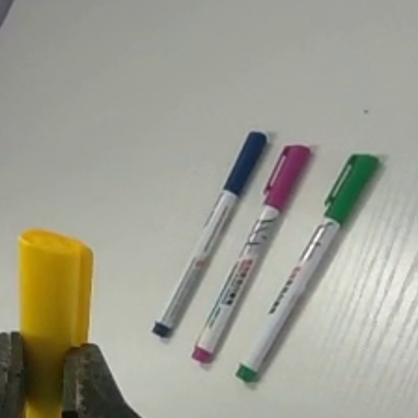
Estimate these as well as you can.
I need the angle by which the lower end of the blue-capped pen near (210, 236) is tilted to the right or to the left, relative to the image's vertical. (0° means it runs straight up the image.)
26° left
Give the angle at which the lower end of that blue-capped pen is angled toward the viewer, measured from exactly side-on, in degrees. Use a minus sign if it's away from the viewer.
9
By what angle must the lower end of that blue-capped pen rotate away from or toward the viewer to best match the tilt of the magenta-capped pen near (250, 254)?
Turn it 2° toward the viewer
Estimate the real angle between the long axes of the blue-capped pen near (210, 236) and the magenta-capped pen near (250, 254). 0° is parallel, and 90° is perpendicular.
2°
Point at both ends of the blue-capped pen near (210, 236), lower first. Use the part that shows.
(162, 337) and (260, 131)
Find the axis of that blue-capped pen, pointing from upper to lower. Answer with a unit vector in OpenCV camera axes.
(-0.42, 0.89, -0.18)
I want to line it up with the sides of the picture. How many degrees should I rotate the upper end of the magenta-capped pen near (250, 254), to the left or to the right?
Turn it 25° left
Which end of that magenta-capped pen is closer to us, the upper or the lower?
Lower
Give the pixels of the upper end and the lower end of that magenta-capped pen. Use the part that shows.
(302, 144) and (200, 361)
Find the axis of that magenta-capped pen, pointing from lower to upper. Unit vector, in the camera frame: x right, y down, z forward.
(0.41, -0.89, 0.21)
